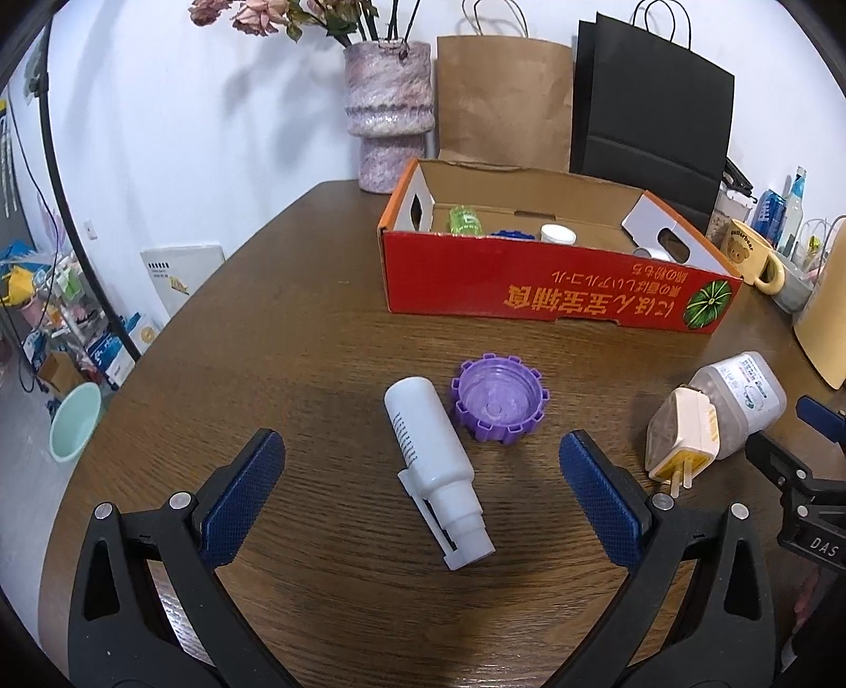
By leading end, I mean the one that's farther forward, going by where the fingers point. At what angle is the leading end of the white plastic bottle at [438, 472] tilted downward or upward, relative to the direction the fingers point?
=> 36 degrees up.
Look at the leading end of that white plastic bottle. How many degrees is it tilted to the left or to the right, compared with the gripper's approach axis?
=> 21 degrees left.
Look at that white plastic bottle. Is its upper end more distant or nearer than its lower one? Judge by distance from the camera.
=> More distant.
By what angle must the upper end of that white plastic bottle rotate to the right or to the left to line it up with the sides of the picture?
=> Turn it 20 degrees right.
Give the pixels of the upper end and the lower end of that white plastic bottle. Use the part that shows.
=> [405, 378] and [472, 563]
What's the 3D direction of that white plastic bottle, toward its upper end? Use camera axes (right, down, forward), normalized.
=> x=-0.31, y=-0.77, z=0.57
